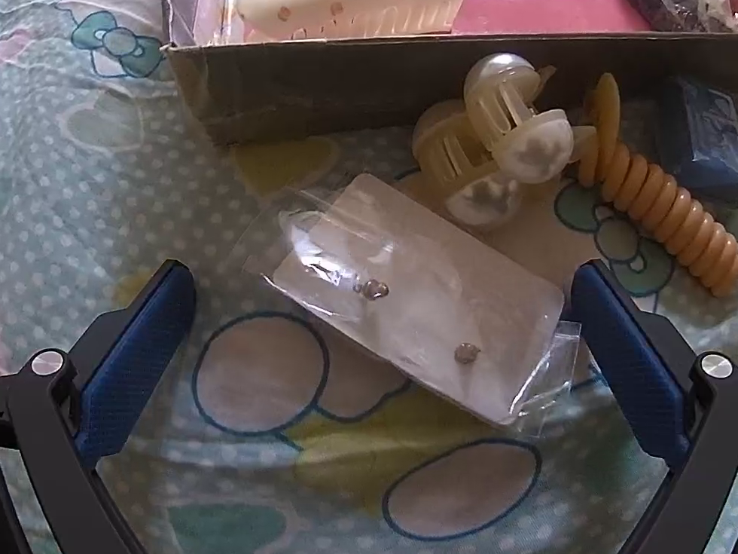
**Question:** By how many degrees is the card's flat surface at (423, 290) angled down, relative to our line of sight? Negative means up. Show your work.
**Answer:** Normal (right, down, forward): x=0.16, y=-0.34, z=-0.93
Result: -19

